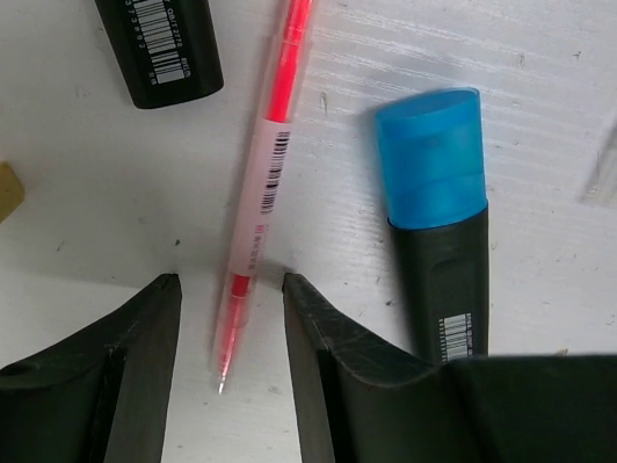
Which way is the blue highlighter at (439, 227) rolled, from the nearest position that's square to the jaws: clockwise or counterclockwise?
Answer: counterclockwise
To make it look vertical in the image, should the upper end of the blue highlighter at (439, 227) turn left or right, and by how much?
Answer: turn it right by 7°
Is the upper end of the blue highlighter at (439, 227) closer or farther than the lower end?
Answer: closer
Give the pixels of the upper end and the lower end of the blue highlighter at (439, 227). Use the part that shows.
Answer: (423, 94) and (454, 362)
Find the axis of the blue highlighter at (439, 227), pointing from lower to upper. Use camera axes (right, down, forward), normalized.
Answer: (-0.23, -0.84, -0.50)
